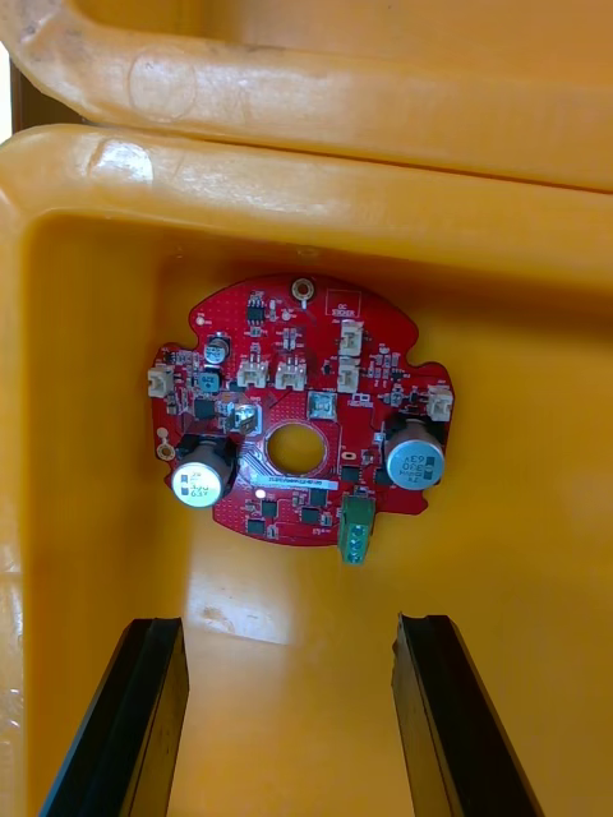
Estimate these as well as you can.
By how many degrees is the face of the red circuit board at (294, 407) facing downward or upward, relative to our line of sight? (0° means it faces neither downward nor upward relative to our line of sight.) down by 23 degrees
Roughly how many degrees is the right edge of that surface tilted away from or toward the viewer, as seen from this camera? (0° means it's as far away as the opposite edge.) toward by 6 degrees
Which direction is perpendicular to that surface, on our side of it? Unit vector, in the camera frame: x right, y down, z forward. x=-0.08, y=0.39, z=-0.92
